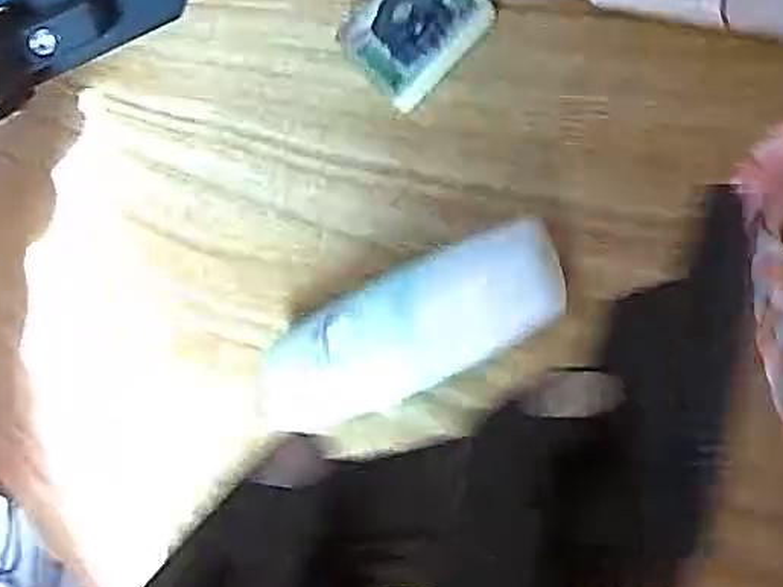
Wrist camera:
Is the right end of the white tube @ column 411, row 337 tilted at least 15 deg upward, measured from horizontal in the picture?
Yep.
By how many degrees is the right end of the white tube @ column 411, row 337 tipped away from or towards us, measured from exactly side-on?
29 deg towards.
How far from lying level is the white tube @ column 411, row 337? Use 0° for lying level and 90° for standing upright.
1 deg.
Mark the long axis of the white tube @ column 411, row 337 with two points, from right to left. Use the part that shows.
column 562, row 255 and column 260, row 414
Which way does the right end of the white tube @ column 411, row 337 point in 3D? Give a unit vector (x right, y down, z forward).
[0.77, -0.43, -0.46]
